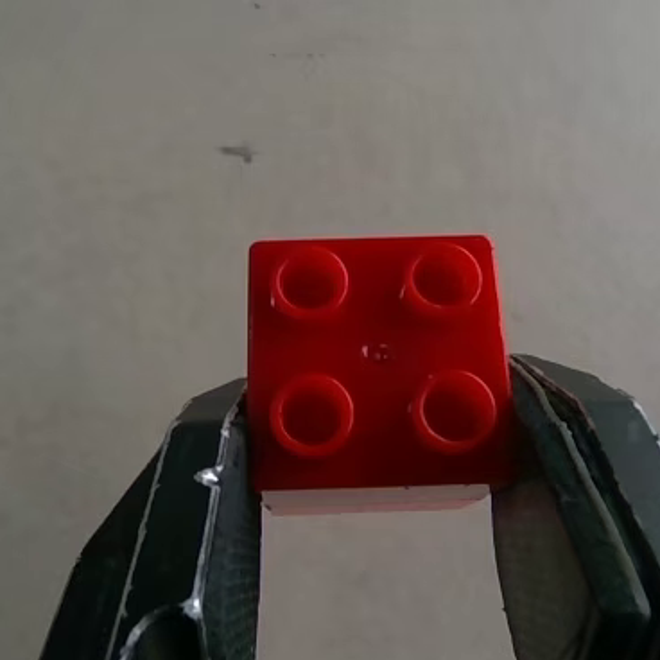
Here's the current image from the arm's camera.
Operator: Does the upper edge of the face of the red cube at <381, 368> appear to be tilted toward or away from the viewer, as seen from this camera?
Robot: away
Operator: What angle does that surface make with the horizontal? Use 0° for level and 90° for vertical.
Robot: 11°
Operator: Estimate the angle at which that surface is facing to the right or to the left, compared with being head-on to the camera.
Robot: 0°
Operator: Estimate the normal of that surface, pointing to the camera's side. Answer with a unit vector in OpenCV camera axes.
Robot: x=-0.06, y=-0.27, z=-0.96
